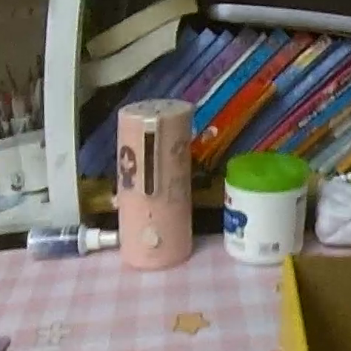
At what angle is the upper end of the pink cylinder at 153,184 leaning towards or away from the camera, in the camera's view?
20° towards the camera.
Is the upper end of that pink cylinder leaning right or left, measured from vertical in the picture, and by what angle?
1° left.
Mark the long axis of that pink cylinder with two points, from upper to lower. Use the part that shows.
155,99 and 157,270
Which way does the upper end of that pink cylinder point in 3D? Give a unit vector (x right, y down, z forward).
x=-0.03, y=-0.94, z=-0.33
